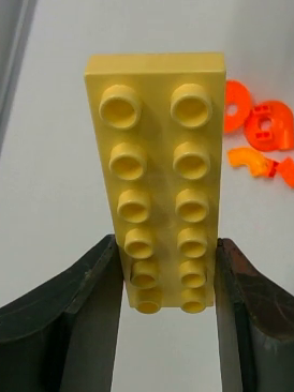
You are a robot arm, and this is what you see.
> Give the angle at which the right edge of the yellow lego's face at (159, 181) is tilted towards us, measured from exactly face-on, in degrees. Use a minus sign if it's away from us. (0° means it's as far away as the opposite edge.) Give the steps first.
Normal (right, down, forward): (-0.07, 0.66, -0.74)
Result: 4
